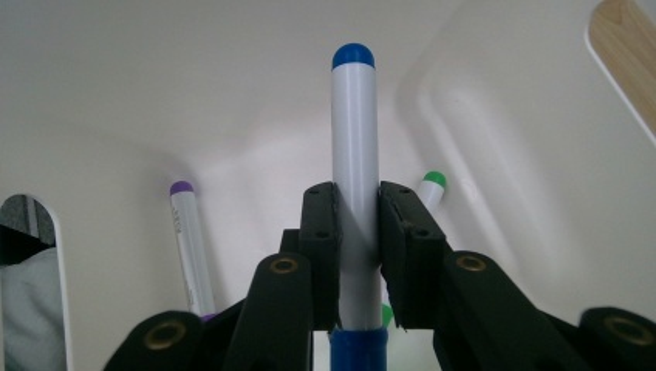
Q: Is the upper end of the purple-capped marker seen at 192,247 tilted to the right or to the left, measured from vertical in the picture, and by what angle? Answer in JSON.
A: {"direction": "left", "degrees": 10}
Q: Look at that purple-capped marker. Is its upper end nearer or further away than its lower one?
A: further away
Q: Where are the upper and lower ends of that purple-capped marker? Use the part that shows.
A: 180,181 and 204,315
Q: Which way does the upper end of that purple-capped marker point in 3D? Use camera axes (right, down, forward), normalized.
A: (-0.28, -0.92, 0.26)
